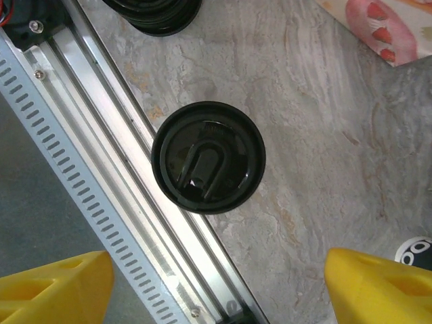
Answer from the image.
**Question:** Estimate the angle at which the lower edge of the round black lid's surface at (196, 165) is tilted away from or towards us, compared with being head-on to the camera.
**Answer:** 8° away

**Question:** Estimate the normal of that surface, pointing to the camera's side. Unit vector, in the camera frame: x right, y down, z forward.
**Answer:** [0.02, 0.13, -0.99]

